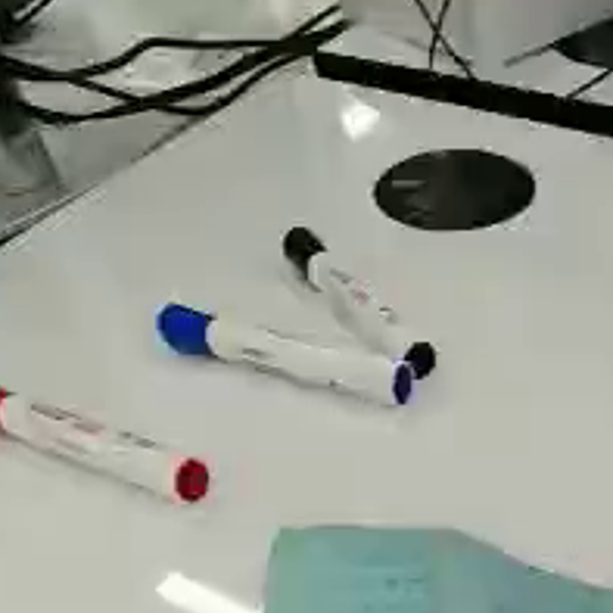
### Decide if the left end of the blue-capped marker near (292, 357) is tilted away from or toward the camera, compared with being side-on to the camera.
Away from the camera.

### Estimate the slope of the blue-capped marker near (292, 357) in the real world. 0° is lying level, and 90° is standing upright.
0 degrees.

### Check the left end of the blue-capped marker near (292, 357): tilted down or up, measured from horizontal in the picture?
Up.

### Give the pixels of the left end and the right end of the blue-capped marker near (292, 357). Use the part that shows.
(157, 324) and (412, 386)

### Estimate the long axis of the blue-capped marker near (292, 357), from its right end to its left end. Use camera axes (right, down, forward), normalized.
[-0.81, -0.11, 0.58]

